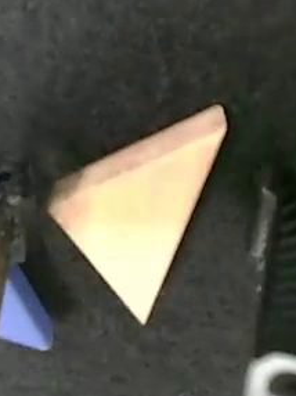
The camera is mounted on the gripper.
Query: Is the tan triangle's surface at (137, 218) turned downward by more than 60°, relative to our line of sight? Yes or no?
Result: no
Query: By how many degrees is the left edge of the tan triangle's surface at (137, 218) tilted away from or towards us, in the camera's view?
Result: towards by 1°
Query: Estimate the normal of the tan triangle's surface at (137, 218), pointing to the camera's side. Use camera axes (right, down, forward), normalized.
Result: (0.03, 0.65, -0.76)
